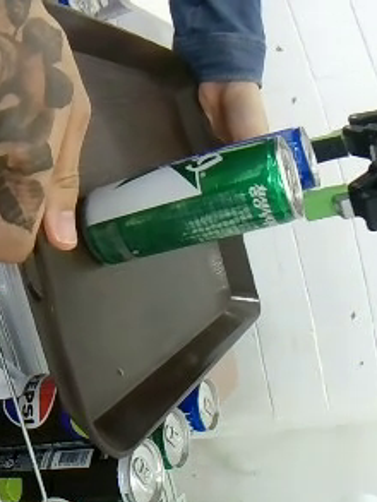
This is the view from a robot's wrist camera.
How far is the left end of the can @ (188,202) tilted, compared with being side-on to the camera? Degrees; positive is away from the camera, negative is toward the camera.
17
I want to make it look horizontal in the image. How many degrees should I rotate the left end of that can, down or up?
turn it 16° up
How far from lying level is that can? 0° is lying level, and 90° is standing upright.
85°
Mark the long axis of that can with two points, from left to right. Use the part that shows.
(80,236) and (297,172)
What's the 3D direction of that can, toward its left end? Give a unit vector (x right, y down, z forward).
(-0.92, 0.25, 0.31)
